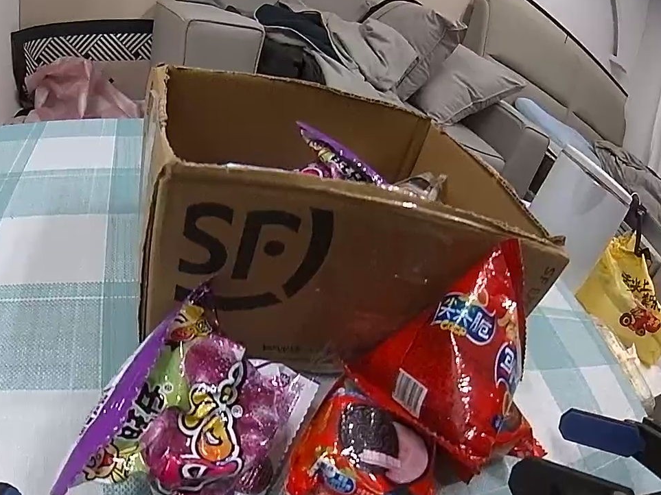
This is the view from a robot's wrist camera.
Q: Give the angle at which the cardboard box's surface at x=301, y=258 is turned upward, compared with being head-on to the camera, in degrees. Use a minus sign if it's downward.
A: -40
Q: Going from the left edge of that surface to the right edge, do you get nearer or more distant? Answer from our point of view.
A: more distant
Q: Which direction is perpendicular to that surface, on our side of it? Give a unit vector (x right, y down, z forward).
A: [0.26, 0.61, -0.75]
